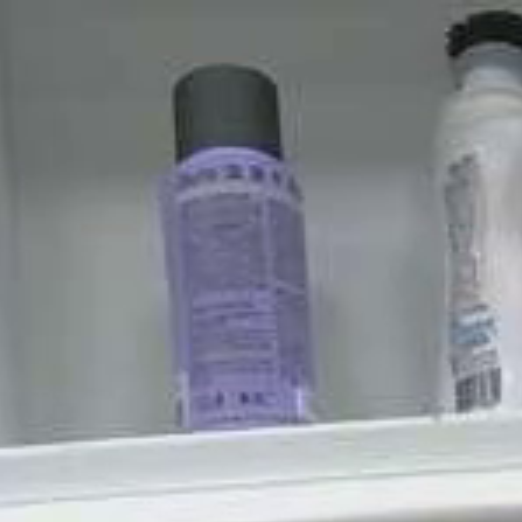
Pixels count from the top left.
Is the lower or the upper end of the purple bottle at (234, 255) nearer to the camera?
The lower end
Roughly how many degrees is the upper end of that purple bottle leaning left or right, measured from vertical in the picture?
Left by 4 degrees
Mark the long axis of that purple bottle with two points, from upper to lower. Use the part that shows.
(220, 64) and (247, 428)
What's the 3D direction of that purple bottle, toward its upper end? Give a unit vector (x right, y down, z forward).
[-0.05, -0.89, 0.45]
